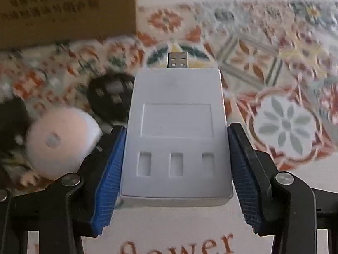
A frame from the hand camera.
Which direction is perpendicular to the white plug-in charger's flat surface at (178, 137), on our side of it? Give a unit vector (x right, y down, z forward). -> x=-0.01, y=-0.47, z=-0.88
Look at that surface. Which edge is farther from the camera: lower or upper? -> upper
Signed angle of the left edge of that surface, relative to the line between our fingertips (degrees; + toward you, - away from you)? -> 1
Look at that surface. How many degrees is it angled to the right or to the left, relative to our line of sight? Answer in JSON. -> {"direction": "right", "degrees": 1}
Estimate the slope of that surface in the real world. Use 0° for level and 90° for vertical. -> 4 degrees
